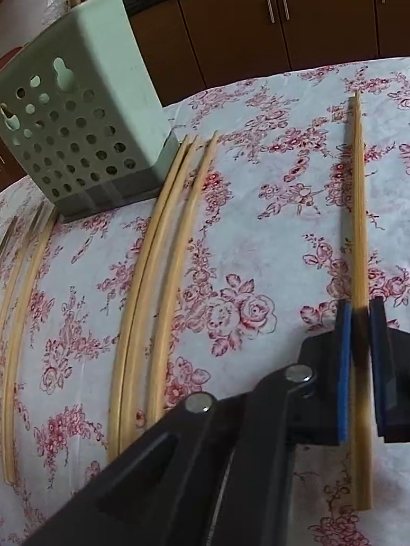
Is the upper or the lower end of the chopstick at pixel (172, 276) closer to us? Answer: Lower
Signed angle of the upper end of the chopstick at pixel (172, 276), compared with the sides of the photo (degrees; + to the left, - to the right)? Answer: -12
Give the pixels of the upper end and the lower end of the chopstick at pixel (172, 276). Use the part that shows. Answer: (217, 131) and (153, 425)
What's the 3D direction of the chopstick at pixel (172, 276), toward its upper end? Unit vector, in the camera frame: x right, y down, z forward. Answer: (0.16, -0.85, 0.50)
